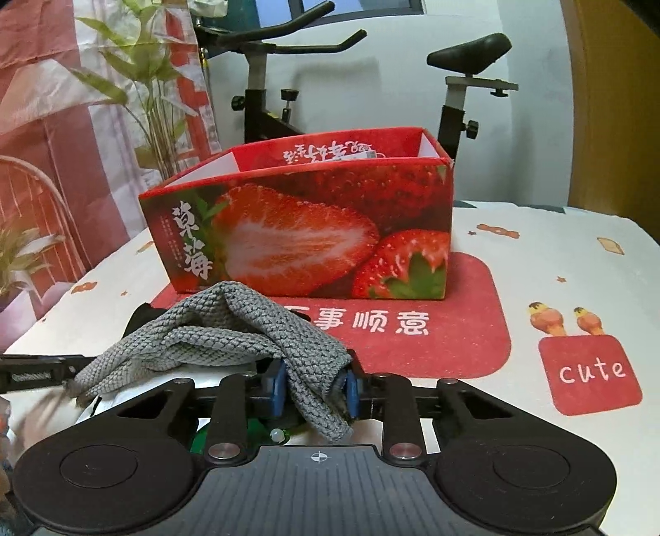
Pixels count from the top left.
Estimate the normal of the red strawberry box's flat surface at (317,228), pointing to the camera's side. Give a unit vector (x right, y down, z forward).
(-0.21, 0.53, -0.82)

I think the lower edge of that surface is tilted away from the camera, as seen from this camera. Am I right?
yes

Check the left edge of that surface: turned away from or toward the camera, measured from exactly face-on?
away from the camera

